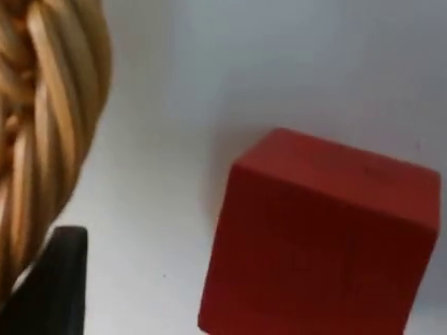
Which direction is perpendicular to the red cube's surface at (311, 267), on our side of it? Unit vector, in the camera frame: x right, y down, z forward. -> (-0.29, 0.18, -0.94)
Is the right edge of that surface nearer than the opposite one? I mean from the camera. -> Yep
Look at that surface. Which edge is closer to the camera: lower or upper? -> The upper edge
